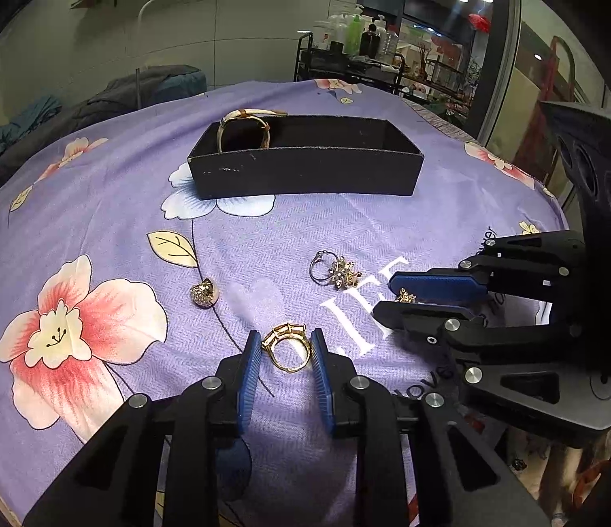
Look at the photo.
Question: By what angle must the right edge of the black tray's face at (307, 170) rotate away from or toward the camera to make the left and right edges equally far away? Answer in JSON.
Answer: {"turn": "toward", "degrees": 5}

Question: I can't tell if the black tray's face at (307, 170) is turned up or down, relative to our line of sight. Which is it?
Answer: down

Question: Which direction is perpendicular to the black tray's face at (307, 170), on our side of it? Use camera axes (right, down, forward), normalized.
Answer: (0.07, 0.76, -0.64)

